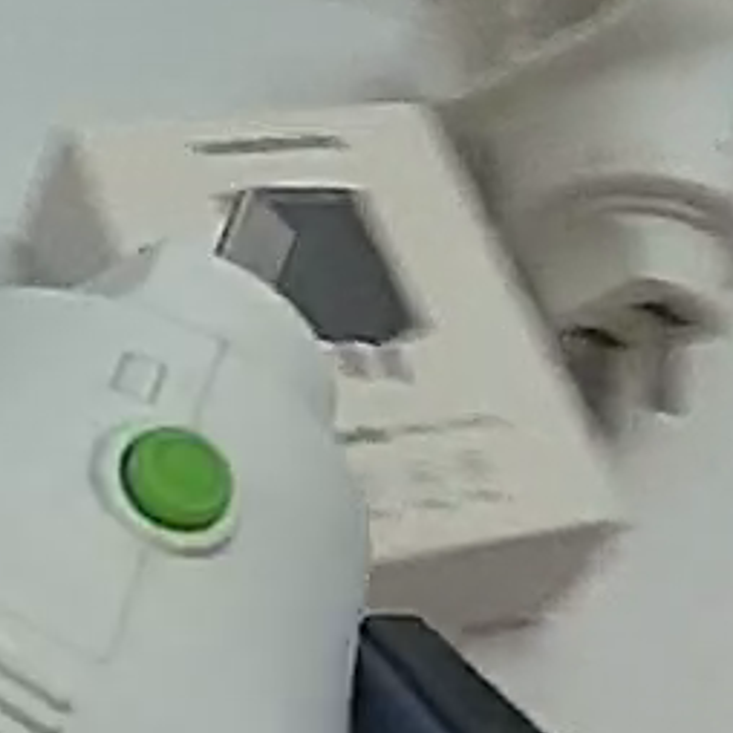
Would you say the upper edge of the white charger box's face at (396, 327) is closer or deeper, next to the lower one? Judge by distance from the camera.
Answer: deeper
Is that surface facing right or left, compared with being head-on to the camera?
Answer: right
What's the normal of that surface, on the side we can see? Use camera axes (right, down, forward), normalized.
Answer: [0.34, -0.59, -0.74]
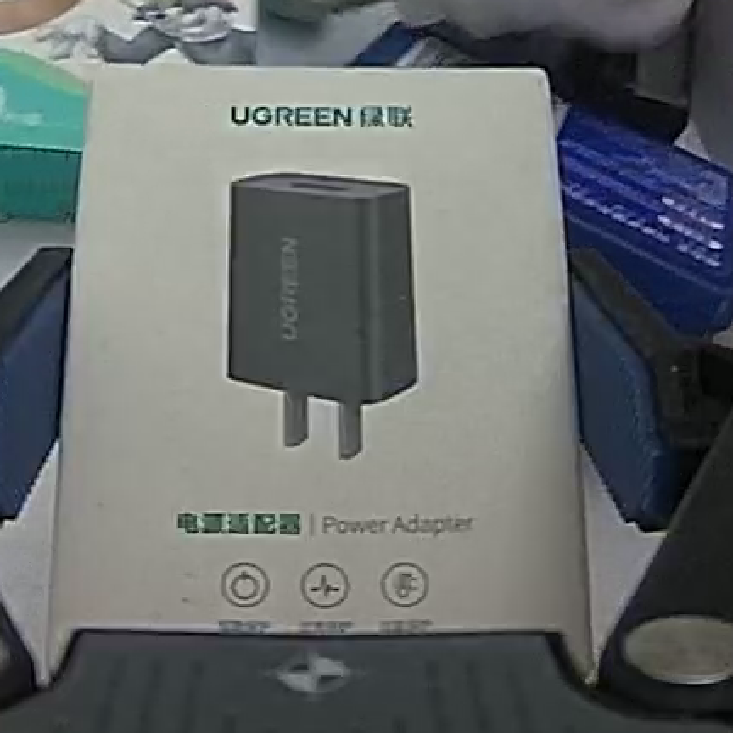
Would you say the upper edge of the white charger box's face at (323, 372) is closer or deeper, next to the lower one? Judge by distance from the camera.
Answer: deeper
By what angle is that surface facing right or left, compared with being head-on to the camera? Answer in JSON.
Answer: {"direction": "right", "degrees": 1}
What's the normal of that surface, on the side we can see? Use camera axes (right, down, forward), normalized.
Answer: [0.05, -0.31, -0.95]
